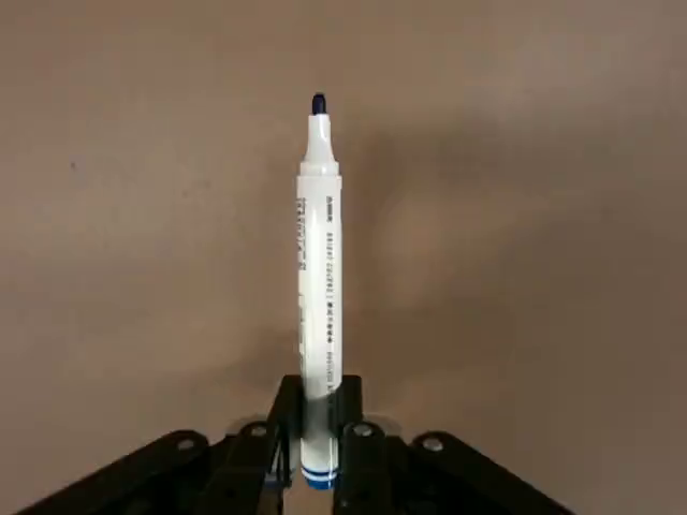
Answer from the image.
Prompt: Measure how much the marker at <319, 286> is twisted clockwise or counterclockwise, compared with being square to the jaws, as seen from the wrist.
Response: 1 degree clockwise

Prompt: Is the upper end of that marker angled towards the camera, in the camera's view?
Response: yes

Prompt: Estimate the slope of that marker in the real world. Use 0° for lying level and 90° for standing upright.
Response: 4 degrees

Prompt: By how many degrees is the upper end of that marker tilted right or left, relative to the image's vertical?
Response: 0 degrees

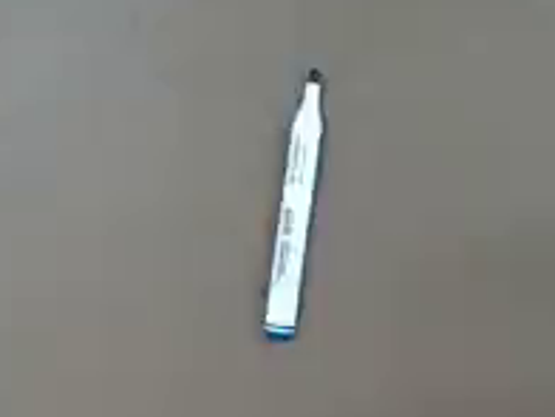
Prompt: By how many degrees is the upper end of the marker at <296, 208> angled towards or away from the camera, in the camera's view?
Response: 1 degree away

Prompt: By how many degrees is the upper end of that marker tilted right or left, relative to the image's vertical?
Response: 8 degrees right

